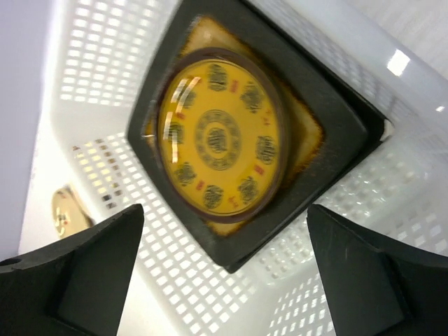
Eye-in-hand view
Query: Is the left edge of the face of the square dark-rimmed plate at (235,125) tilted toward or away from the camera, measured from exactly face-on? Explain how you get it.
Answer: Normal (right, down, forward): [-0.60, 0.19, -0.78]
Result: Away from the camera
